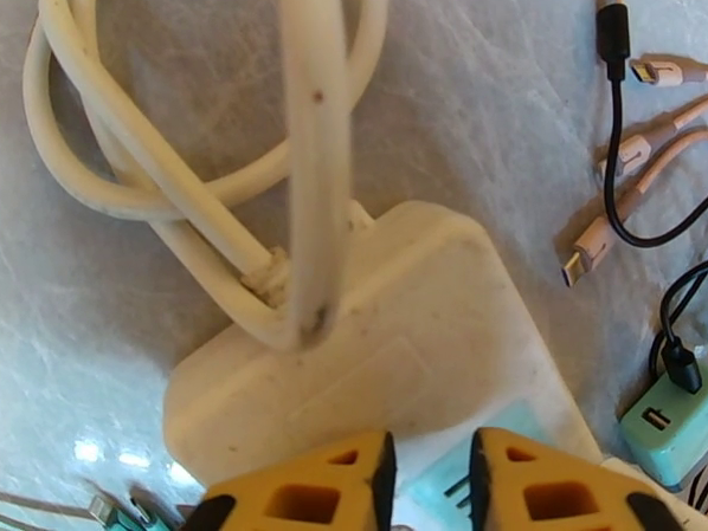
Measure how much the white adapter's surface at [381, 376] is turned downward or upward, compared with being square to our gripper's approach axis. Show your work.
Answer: Normal (right, down, forward): x=0.26, y=0.27, z=-0.93
Fingers: x=0.11, y=-0.59, z=0.80
Result: Upward by 19 degrees.
